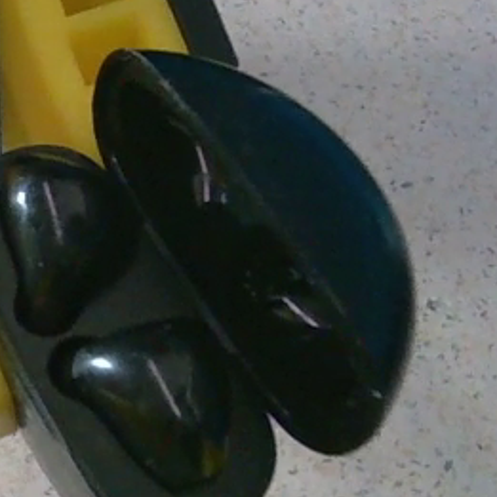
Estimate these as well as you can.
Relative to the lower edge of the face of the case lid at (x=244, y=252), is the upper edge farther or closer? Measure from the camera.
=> Closer.
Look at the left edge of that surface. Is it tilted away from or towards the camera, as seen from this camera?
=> Away.
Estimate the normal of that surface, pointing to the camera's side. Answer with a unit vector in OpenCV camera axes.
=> [-0.74, 0.33, -0.58]
